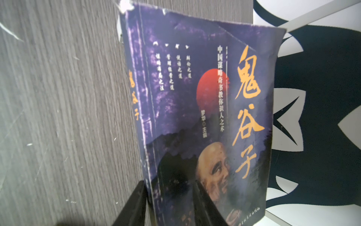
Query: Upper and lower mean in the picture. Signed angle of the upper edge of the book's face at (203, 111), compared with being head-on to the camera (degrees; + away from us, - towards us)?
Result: -7
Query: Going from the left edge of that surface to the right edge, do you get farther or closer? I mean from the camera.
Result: farther
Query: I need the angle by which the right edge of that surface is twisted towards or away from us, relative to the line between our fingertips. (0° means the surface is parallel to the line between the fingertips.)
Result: 27 degrees away
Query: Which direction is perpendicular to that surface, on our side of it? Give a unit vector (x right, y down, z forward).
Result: [0.51, 0.10, -0.85]
